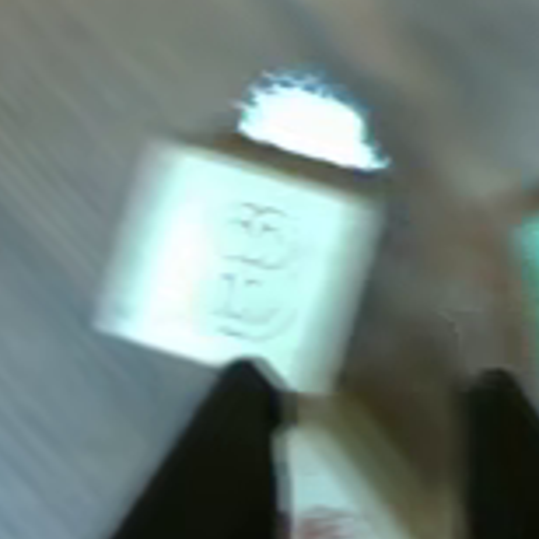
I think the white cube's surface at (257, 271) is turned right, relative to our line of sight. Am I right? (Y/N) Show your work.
Normal (right, down, forward): [-0.18, 0.12, -0.98]
Result: N
